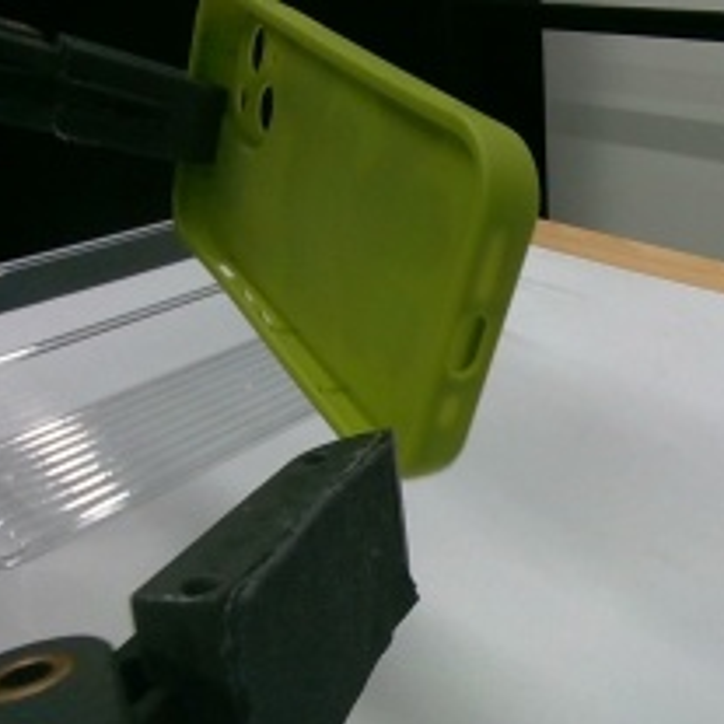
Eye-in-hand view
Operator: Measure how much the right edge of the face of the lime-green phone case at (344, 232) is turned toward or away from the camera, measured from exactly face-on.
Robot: Toward the camera by 64°.
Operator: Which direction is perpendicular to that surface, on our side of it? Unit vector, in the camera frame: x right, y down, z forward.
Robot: x=-0.89, y=-0.01, z=-0.46
